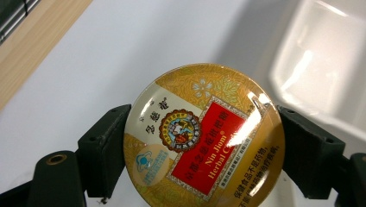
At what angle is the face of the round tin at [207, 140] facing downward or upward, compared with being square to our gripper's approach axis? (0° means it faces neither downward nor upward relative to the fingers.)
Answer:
Upward by 20 degrees
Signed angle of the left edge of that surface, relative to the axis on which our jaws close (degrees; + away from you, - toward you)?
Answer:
0
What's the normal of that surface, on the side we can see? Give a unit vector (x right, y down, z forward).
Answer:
x=0.00, y=-0.04, z=-1.00
